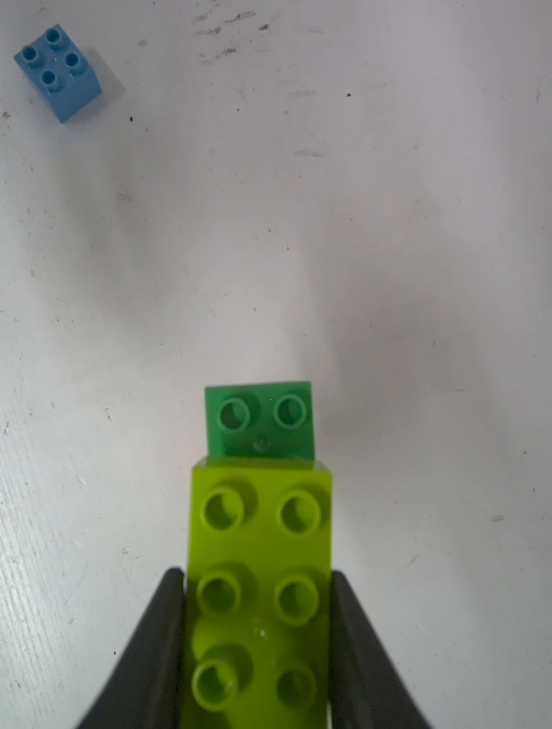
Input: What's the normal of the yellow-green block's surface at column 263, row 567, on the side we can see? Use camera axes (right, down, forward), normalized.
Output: x=0.09, y=-0.10, z=-0.99
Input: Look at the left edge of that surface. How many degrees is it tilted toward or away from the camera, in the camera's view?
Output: 3° toward the camera.
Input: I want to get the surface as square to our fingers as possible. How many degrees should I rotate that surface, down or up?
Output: Turn it 33° down.
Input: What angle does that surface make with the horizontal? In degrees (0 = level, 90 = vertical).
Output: 6°.
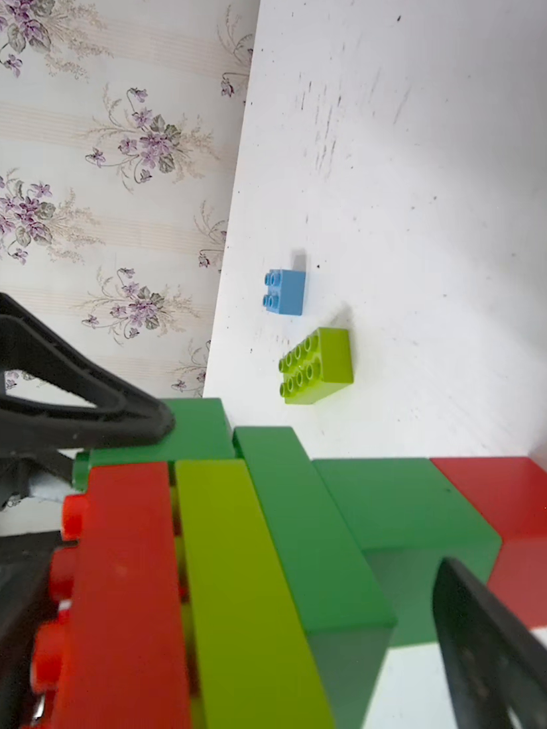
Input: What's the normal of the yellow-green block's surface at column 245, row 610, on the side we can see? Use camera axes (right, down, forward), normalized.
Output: x=0.12, y=-0.91, z=-0.40
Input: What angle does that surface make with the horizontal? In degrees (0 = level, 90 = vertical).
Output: 87°.
